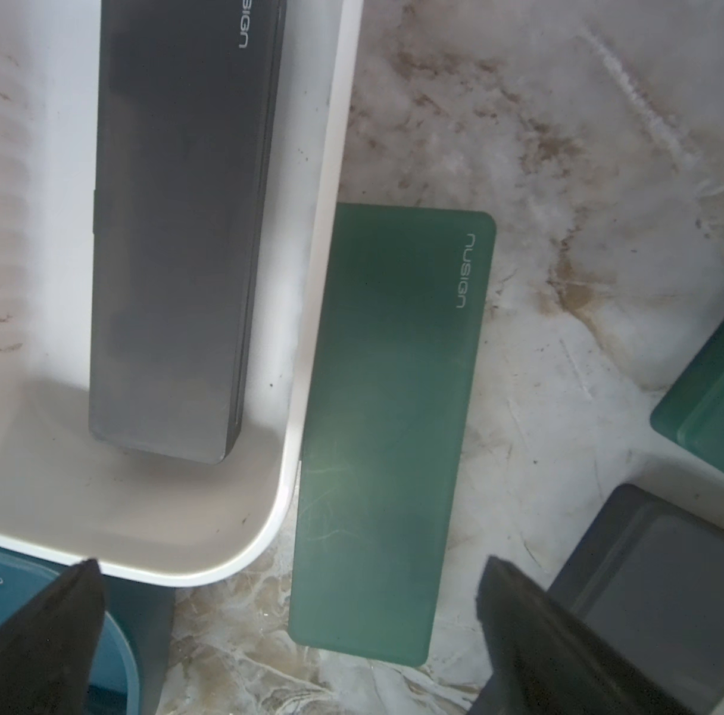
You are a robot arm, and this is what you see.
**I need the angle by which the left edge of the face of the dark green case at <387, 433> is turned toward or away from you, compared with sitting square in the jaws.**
7° away

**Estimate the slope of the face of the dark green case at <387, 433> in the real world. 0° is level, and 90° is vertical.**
0°

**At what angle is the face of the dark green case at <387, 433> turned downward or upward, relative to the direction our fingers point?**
15° up

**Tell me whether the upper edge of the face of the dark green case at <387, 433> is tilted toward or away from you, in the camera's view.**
toward

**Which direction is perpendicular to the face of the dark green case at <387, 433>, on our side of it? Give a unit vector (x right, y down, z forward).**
x=0.04, y=0.20, z=-0.98

